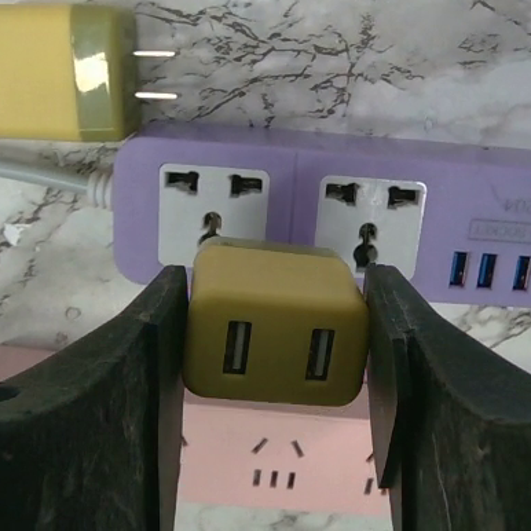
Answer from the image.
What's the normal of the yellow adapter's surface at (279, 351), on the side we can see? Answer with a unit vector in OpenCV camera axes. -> [-0.02, 0.33, -0.94]
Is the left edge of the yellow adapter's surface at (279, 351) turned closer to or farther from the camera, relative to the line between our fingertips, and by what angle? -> closer by 2°
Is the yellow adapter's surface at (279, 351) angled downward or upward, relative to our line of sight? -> down
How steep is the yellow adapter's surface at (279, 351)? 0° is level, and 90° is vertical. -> 3°
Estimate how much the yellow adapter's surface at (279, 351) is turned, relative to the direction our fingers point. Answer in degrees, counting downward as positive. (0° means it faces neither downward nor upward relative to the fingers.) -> -36
